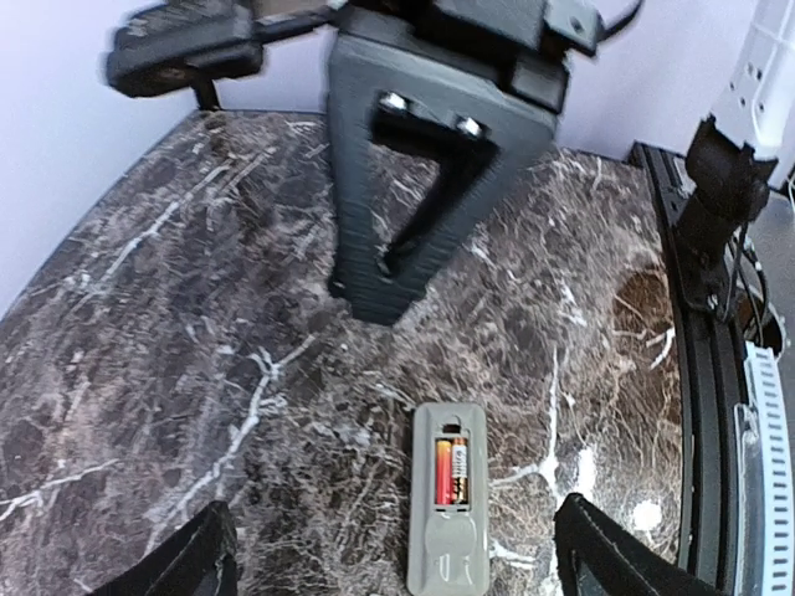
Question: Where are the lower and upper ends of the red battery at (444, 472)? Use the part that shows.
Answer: (444, 504) and (443, 440)

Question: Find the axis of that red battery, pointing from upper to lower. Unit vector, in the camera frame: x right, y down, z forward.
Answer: x=-0.03, y=0.78, z=-0.62

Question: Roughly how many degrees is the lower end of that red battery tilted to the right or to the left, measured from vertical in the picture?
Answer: 0°

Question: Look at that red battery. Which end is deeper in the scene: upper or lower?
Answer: the upper end

